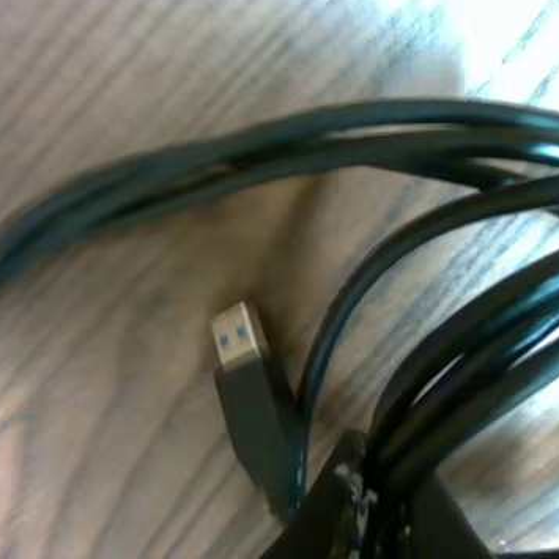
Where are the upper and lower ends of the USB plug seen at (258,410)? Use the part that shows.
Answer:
(228,306) and (291,519)
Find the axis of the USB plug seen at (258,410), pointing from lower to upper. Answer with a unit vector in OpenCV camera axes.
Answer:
x=-0.26, y=-0.96, z=-0.11
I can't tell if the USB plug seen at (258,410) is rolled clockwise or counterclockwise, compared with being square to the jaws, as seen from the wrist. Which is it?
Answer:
Counterclockwise
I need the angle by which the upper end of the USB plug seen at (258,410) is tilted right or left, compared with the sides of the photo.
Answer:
Left by 17 deg
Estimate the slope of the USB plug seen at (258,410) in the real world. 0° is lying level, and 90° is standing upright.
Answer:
10 deg
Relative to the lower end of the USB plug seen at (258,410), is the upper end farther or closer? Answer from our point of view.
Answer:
Closer
